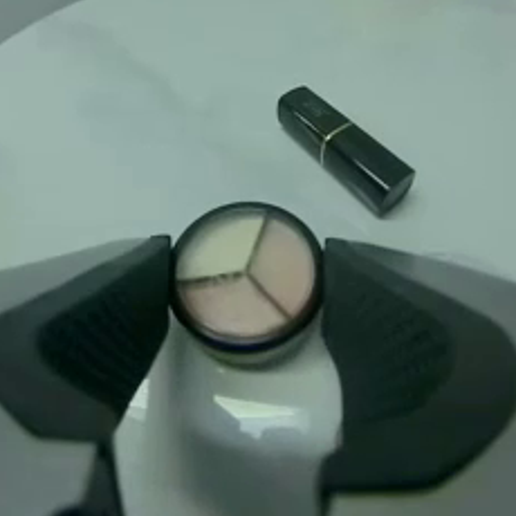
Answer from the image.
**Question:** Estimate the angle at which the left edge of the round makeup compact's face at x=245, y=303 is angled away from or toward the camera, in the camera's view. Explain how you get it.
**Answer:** Normal (right, down, forward): (-0.01, 0.06, -1.00)
Result: 3° away from the camera

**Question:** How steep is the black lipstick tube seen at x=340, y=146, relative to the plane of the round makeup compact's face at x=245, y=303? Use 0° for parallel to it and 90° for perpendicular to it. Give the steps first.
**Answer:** Ends: right x=401, y=198; left x=281, y=96
Axis, left to right (right, down, forward): (0.55, 0.75, -0.36)
Other normal: (-0.01, 0.06, -1.00)
Result: 23°

